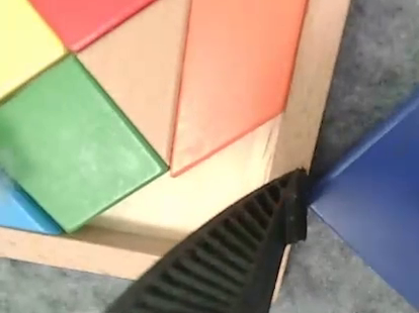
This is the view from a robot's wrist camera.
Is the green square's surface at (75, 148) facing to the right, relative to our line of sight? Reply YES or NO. NO
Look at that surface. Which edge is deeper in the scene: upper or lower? The lower edge.
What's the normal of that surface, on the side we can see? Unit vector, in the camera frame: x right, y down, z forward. x=-0.28, y=0.40, z=-0.87
